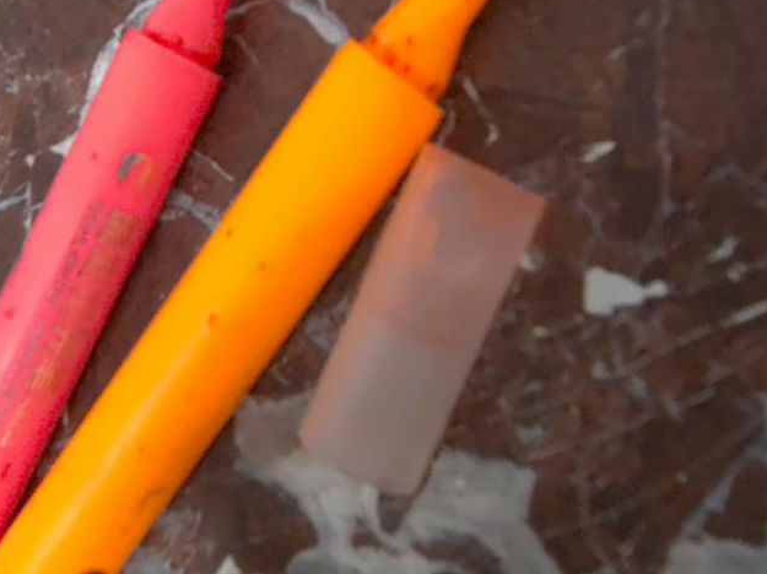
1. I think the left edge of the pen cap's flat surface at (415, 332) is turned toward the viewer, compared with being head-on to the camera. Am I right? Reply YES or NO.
NO
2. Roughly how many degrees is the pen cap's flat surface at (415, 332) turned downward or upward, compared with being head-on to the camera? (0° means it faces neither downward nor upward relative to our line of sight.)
Downward by 3°.
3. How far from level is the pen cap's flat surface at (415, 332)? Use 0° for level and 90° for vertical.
1°.
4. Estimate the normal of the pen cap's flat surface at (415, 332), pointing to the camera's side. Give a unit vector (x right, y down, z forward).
x=-0.32, y=0.01, z=-0.95
